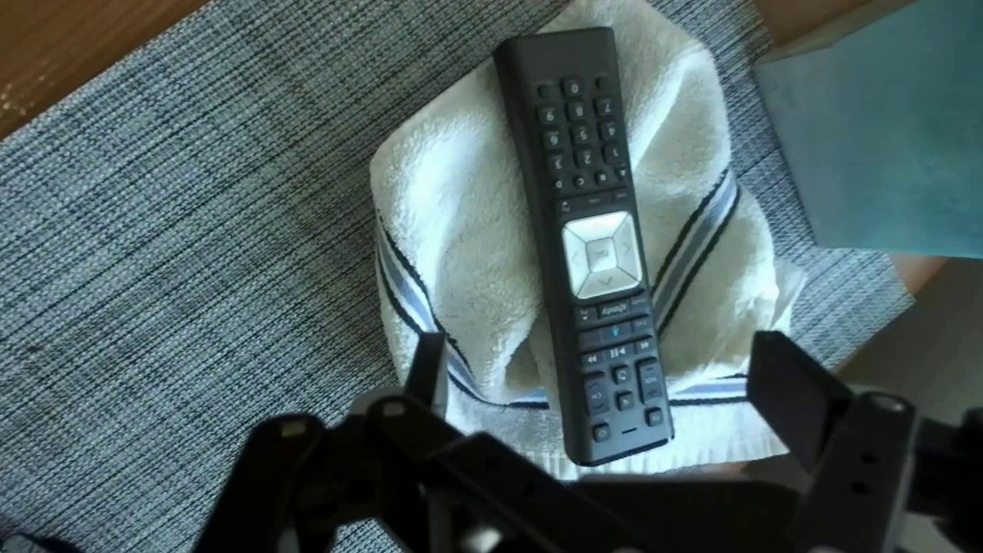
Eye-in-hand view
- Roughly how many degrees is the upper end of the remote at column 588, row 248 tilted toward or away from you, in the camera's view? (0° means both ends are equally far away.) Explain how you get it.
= Ends: upper column 553, row 29; lower column 622, row 463
Axis, lower to upper (right, down, forward): (-0.18, -0.98, -0.13)
Result: Toward by 7°.
